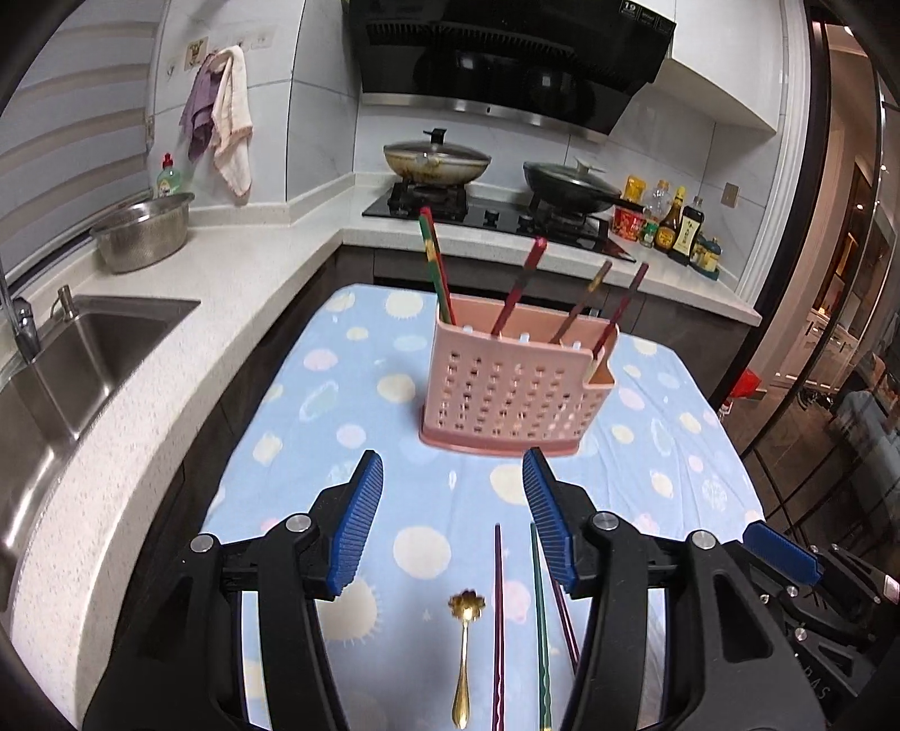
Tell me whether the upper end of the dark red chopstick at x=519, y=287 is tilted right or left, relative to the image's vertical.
Right.
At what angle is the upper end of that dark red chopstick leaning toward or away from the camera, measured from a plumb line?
Toward by 17 degrees.
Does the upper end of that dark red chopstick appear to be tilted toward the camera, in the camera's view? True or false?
True.
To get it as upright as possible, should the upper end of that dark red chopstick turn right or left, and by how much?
Turn it left by 9 degrees.
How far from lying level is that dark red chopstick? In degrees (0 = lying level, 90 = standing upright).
71 degrees.
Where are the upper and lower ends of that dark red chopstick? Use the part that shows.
x=544, y=238 and x=493, y=336
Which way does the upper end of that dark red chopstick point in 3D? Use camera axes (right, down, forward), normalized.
(0.21, -0.51, -0.83)
